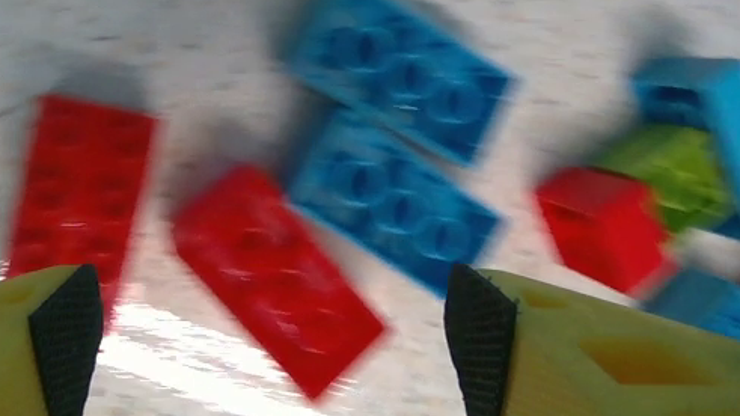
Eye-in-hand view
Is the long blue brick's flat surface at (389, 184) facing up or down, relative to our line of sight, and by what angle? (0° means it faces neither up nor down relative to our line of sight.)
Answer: Down by 12°
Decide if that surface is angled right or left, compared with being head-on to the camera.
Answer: Right
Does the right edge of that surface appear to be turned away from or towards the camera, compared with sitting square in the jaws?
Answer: Away
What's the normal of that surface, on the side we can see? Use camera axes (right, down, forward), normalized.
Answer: [0.43, 0.22, -0.87]
